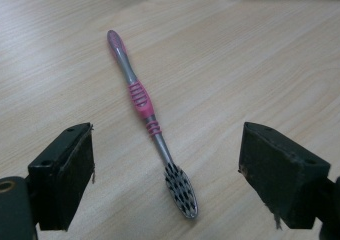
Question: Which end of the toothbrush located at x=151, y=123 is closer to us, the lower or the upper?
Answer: lower

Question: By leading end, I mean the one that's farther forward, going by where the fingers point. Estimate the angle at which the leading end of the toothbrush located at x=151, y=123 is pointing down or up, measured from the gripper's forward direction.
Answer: up by 40 degrees

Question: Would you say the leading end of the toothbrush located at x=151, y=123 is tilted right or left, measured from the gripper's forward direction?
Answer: left

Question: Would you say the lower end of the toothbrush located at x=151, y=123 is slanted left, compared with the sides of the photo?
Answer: no

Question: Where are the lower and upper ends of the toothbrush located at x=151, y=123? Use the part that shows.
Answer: x=193, y=218 and x=110, y=30

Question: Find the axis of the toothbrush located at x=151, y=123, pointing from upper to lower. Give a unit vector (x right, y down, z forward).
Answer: x=0.39, y=0.79, z=-0.48

